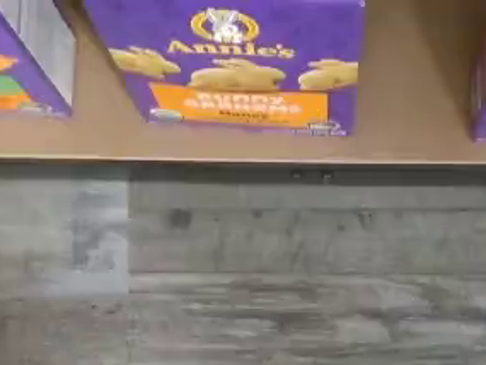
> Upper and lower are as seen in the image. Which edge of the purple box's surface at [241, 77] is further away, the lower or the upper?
lower
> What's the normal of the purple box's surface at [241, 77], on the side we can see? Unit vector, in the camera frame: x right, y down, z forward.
(-0.05, 0.96, -0.26)
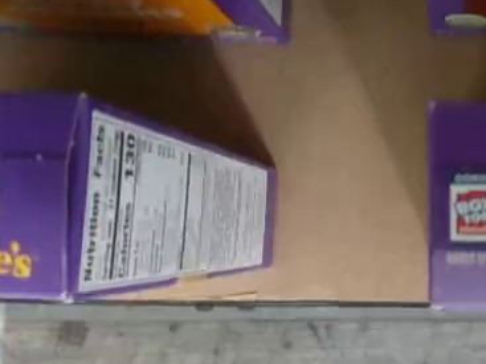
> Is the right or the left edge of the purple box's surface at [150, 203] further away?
right
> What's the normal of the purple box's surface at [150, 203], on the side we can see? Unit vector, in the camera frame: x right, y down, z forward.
(0.97, 0.04, -0.25)
